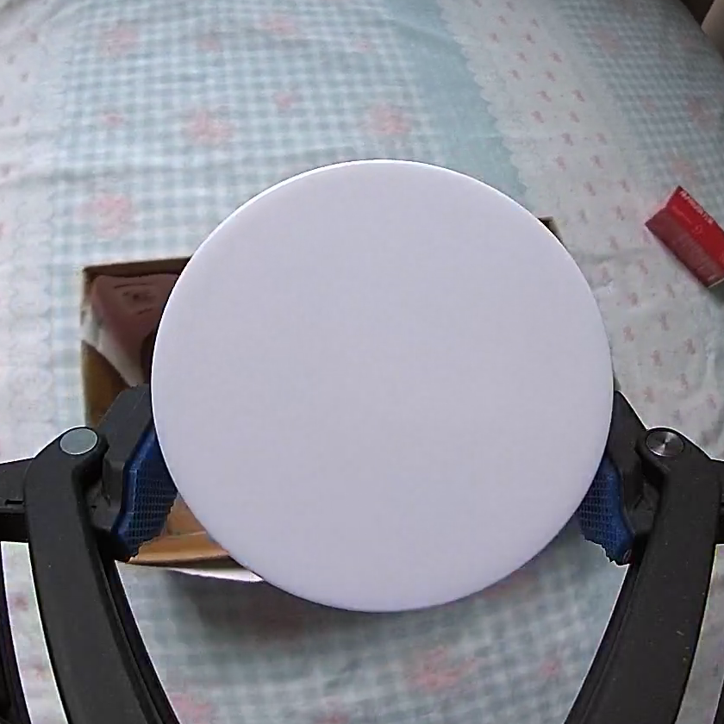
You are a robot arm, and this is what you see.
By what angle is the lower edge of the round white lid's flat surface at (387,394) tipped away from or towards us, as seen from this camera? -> away from us by 5 degrees
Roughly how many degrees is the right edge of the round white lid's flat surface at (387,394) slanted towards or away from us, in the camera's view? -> away from us by 5 degrees
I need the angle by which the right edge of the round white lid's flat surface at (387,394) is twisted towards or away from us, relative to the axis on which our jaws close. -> away from us by 3 degrees
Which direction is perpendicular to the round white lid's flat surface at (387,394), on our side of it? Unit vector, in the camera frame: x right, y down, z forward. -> (0.04, 0.02, -1.00)
